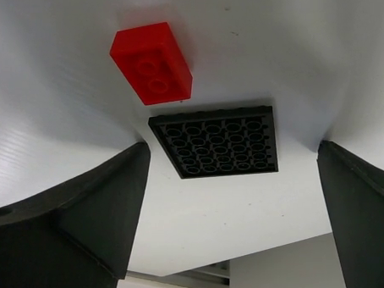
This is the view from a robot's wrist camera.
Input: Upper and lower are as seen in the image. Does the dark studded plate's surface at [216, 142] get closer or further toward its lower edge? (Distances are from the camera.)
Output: Further
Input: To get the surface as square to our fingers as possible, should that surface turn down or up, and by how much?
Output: Turn it 2° up
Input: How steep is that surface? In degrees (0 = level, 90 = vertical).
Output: 2°
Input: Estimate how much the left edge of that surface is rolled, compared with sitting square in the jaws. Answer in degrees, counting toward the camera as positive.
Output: -1
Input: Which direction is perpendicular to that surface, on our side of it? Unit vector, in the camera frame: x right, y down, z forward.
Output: x=-0.09, y=0.85, z=-0.51
